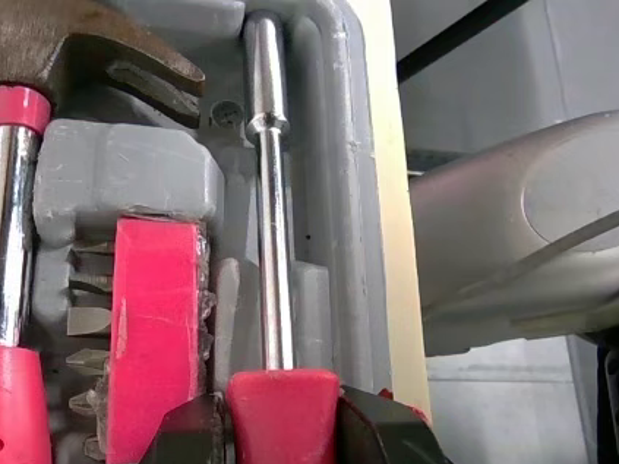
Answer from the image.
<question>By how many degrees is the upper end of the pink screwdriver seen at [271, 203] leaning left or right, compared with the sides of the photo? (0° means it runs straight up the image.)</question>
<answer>left by 3°</answer>
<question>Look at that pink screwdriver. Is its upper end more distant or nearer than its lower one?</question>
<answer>more distant</answer>
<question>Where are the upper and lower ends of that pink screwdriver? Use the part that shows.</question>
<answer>[261, 14] and [280, 369]</answer>
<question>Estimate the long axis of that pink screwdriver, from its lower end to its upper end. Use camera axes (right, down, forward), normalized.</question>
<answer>[-0.08, -0.86, 0.50]</answer>
